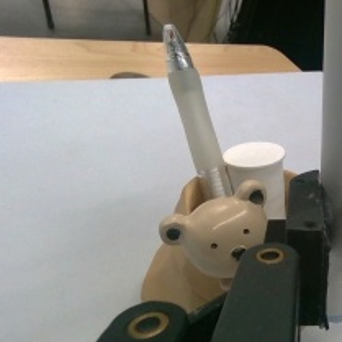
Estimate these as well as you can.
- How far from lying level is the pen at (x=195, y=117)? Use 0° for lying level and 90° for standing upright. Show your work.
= Ends: upper (x=168, y=25); lower (x=220, y=198)
Axis, lower to upper (right, down, forward): (-0.29, -0.95, -0.13)
Up: (0.14, -0.72, -0.68)
Result: 47 degrees.
